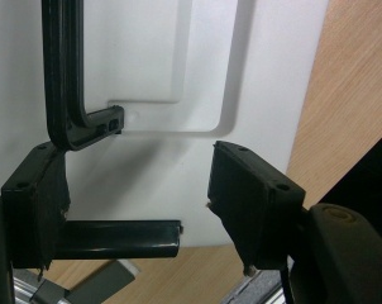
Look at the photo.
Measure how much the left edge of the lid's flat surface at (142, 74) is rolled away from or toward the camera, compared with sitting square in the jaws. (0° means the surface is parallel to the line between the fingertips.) 2 deg toward the camera
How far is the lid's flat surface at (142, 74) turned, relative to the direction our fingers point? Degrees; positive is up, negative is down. 1
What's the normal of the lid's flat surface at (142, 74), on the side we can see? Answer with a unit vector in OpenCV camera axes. x=0.29, y=0.29, z=-0.91
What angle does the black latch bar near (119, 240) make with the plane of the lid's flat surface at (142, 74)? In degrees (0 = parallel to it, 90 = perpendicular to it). 0 deg
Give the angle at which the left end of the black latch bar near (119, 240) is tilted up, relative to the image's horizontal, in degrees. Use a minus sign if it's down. -1
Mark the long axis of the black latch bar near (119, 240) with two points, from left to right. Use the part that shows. (56, 240) and (182, 239)
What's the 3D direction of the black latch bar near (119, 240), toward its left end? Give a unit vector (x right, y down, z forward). x=-0.96, y=0.00, z=-0.29
